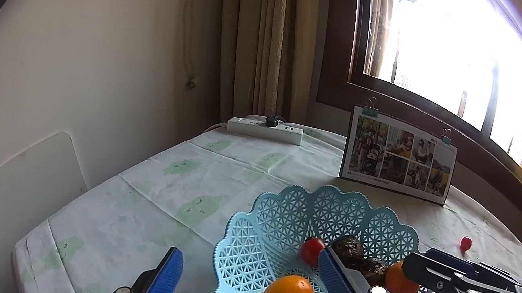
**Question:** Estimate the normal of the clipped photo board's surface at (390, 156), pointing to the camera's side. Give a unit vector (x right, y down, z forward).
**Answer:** x=-0.14, y=0.07, z=-0.99

